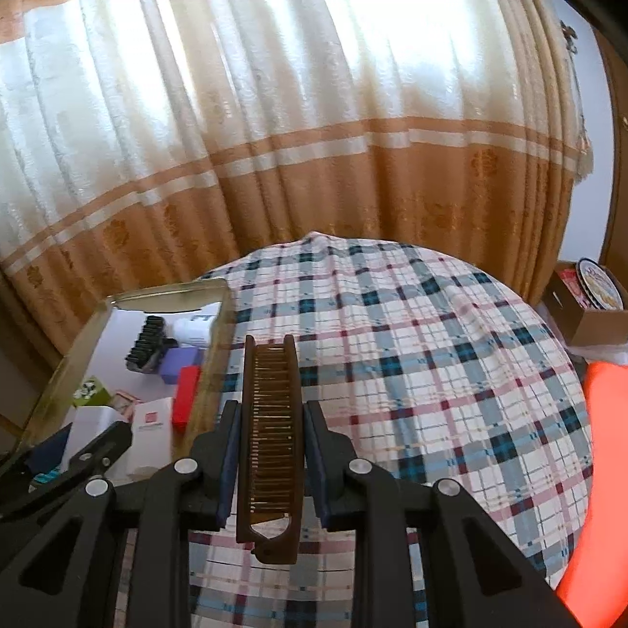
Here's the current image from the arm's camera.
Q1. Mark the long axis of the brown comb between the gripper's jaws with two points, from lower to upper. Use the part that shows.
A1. (268, 564) and (273, 335)

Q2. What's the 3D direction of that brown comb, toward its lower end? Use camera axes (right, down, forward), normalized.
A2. x=0.06, y=0.78, z=-0.62

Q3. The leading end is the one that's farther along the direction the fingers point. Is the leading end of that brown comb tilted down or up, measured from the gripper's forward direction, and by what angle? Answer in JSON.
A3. {"direction": "up", "degrees": 40}

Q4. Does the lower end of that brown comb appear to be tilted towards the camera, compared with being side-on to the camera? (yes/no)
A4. yes

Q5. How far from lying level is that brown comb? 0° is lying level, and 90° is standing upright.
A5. 12 degrees

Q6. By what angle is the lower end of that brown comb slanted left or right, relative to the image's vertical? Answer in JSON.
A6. {"direction": "left", "degrees": 1}

